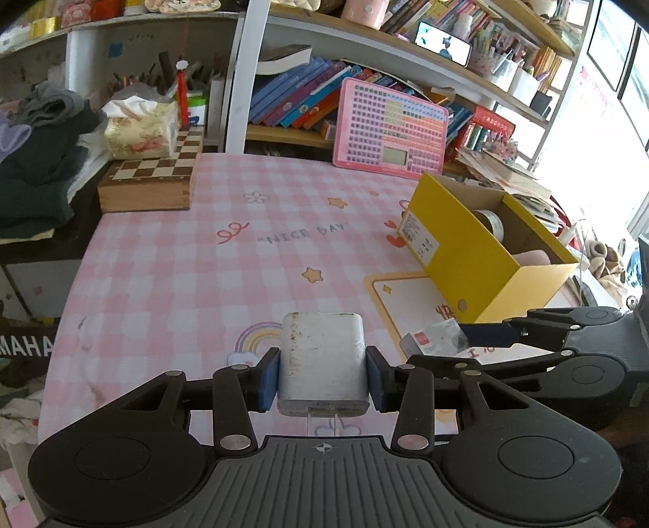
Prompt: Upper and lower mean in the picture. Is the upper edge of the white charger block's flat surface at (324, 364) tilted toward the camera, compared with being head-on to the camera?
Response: No.

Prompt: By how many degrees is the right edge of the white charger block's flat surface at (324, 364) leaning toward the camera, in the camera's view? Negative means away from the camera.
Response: -1

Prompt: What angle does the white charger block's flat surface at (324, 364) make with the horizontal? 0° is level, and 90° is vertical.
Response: 14 deg.

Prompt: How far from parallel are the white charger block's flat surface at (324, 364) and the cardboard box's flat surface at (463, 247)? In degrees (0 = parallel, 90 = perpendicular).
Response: 76 deg.

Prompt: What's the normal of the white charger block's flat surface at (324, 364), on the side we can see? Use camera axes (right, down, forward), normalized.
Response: [0.01, -0.70, -0.72]

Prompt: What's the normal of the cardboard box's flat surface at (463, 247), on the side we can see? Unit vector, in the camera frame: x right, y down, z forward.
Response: [-0.92, 0.04, -0.40]

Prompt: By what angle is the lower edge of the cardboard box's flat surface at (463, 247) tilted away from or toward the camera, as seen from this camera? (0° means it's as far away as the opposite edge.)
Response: 0 deg.

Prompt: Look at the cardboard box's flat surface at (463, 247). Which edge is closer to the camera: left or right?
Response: Right.

